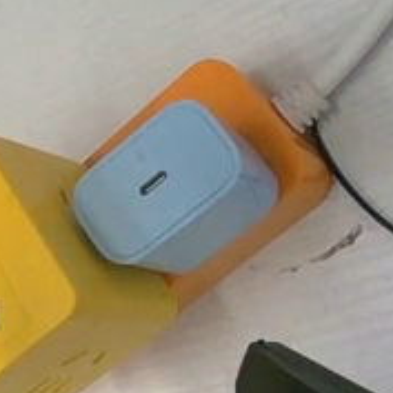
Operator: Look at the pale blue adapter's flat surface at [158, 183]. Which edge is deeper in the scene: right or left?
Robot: the left edge
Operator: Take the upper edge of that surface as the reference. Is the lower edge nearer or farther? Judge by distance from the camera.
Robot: nearer
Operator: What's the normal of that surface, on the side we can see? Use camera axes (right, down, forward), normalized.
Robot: x=-0.28, y=-0.13, z=-0.95
